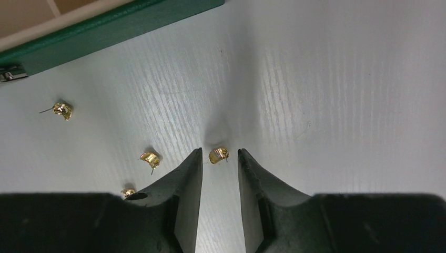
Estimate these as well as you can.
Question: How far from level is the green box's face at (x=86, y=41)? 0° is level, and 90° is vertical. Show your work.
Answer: Normal (right, down, forward): [0.30, 0.90, 0.31]
Up: [-0.05, 0.35, -0.94]
Result: 90 deg

